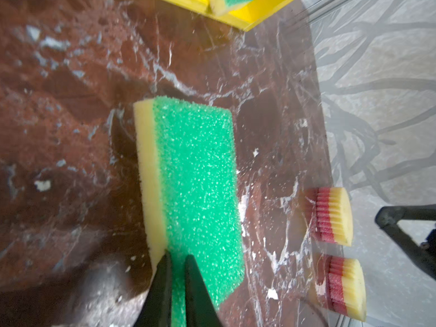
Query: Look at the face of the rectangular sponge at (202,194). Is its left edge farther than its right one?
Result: no
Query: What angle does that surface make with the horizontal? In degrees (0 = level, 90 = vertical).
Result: 4°
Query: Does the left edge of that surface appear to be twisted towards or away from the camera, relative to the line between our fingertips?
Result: towards the camera
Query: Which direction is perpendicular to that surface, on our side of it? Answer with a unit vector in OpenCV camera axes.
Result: (0.81, -0.06, -0.58)
